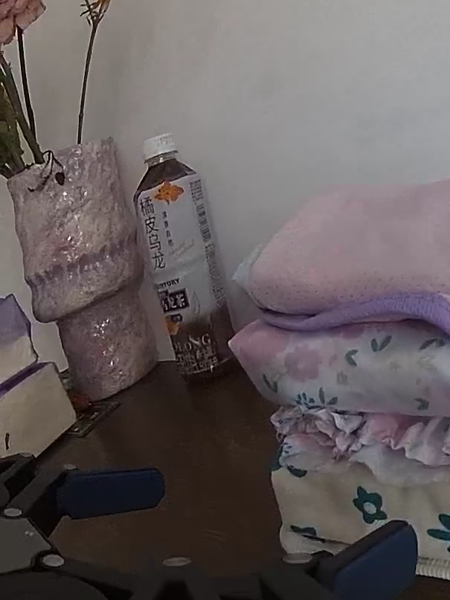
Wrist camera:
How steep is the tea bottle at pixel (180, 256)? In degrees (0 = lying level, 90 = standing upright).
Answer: 85°
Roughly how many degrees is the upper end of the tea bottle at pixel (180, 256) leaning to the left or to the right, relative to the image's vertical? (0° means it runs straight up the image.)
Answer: 10° to the left
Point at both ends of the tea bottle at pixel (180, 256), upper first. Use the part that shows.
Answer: (165, 134) and (208, 377)
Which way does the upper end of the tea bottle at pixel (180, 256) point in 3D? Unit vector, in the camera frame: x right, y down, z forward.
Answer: (-0.24, -0.95, -0.18)
